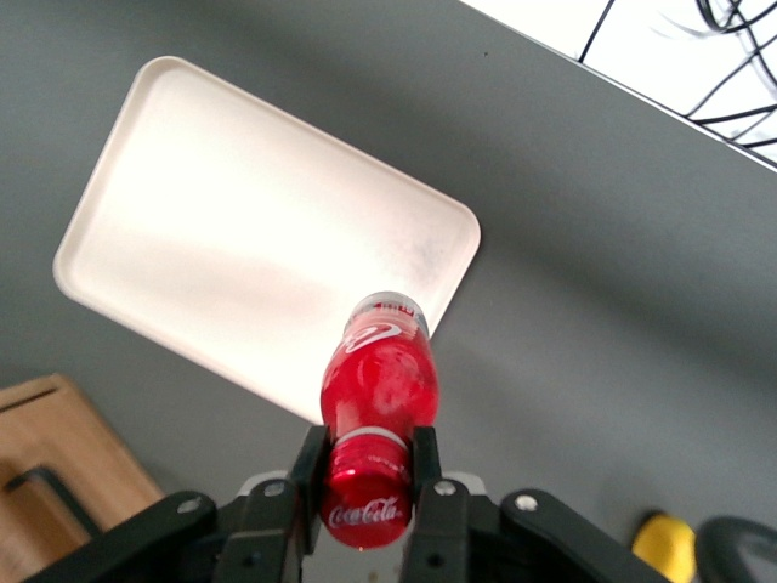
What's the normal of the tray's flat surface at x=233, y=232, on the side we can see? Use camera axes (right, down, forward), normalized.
x=-0.03, y=0.08, z=-1.00
